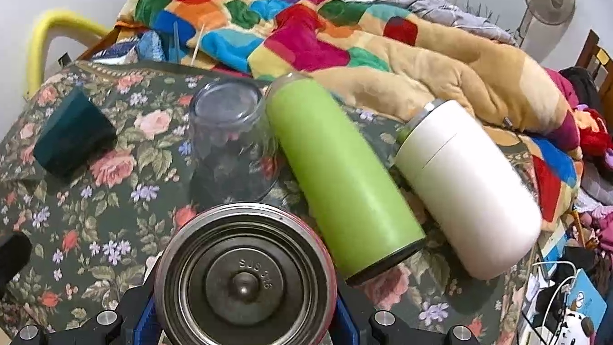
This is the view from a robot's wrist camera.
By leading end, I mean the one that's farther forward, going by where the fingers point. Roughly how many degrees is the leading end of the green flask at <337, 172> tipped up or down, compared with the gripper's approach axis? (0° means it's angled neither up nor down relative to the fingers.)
43 degrees up
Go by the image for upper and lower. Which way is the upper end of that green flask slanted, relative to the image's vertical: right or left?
Left
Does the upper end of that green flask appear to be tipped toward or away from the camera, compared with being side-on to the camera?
Away from the camera
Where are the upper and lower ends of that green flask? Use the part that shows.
<279, 78> and <387, 271>
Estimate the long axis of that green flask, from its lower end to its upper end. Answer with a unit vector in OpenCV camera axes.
[-0.40, -0.78, 0.49]
